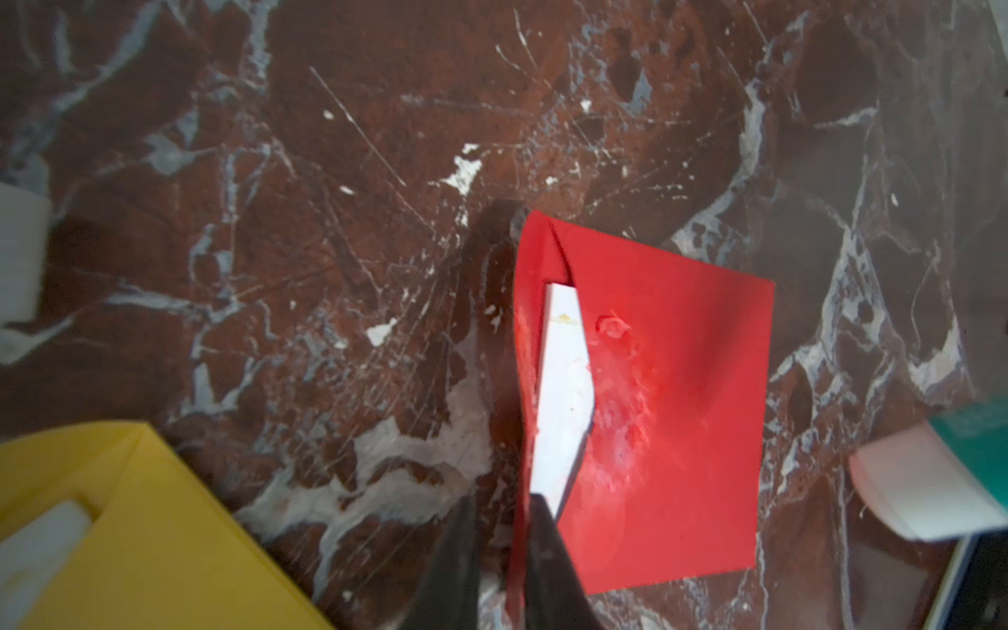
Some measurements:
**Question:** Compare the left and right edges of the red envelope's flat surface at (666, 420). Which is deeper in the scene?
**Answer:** Right

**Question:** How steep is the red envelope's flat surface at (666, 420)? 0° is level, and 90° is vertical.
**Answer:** 1 deg

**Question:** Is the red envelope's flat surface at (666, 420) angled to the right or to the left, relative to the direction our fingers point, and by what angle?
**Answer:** Right by 25 deg

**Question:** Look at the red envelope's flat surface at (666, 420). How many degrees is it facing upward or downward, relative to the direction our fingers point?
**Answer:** Up by 29 deg

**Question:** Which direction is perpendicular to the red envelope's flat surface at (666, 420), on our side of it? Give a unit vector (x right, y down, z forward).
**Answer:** (0.39, -0.03, -0.92)

